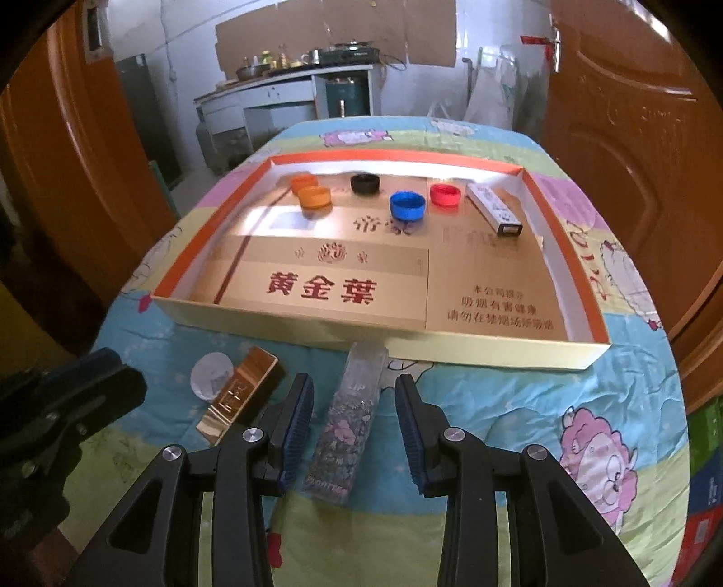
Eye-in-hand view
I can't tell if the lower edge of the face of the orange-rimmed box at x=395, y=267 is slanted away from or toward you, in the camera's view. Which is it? Toward
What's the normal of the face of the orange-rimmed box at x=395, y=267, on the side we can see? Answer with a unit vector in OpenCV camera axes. (-0.06, -0.60, -0.80)
